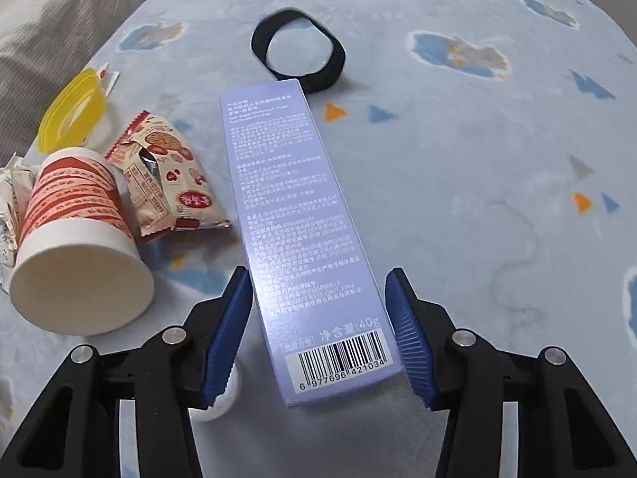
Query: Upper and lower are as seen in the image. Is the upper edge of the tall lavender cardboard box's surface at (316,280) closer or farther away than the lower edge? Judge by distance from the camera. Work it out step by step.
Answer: Normal (right, down, forward): [-0.06, -0.46, -0.88]
Result: farther away
